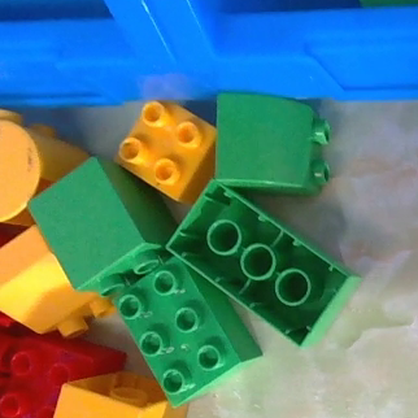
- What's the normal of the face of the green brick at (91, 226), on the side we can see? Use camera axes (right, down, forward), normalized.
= (-0.47, -0.15, -0.87)
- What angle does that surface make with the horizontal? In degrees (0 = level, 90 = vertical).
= 1 degree
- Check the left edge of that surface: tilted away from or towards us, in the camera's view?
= Away
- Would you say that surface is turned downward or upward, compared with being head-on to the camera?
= Up
